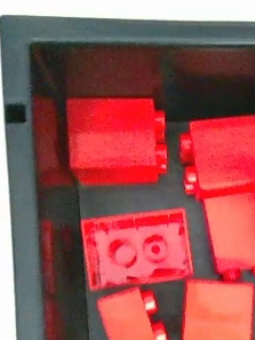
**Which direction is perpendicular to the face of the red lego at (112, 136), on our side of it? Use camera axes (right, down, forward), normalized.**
(-0.06, -0.22, -0.97)

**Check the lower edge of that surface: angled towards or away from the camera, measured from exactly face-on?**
Towards the camera

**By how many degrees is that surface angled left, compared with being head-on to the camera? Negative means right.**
5

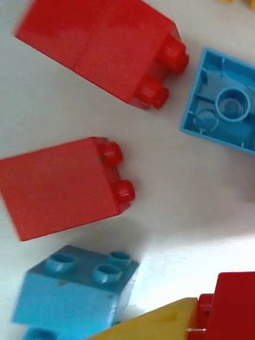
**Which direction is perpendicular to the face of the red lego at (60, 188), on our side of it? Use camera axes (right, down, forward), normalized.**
(-0.24, 0.08, -0.97)

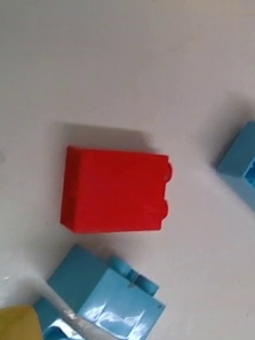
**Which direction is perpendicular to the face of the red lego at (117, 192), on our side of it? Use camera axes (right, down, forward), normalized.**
(0.45, 0.13, -0.88)

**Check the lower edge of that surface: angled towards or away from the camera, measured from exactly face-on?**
Away from the camera

